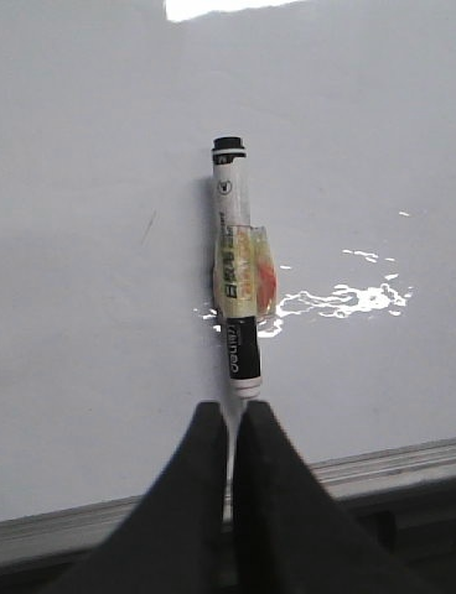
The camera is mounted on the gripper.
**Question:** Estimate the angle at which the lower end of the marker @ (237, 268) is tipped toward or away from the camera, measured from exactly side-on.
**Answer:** 4 deg away

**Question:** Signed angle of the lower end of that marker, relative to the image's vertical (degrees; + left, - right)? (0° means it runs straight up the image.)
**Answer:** -4

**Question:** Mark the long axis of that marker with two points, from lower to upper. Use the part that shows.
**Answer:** (247, 398) and (226, 137)

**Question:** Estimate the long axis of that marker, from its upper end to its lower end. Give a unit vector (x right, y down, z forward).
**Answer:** (0.08, 0.99, 0.11)

